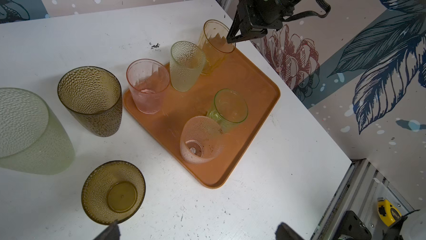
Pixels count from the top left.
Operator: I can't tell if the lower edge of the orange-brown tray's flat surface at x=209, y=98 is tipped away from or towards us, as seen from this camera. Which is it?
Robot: Towards us.
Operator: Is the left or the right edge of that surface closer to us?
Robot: The left edge.
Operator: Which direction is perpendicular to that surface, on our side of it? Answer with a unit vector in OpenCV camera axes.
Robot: x=0.37, y=-0.48, z=-0.79
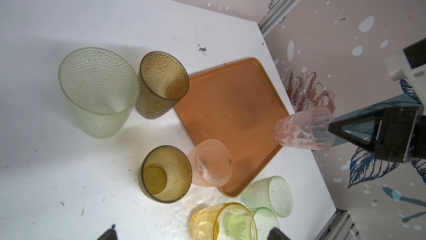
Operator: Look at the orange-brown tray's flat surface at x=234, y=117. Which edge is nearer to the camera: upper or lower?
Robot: The lower edge.
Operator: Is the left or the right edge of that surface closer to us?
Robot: The left edge.
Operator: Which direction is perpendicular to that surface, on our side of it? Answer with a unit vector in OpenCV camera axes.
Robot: x=0.57, y=-0.38, z=-0.73
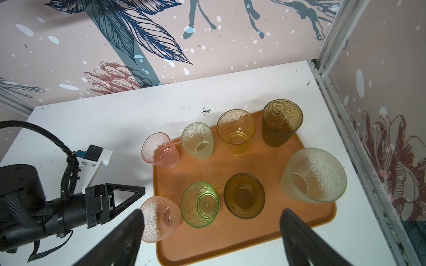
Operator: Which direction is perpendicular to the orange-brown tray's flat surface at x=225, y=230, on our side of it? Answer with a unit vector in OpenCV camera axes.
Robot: x=-0.19, y=-0.45, z=-0.87
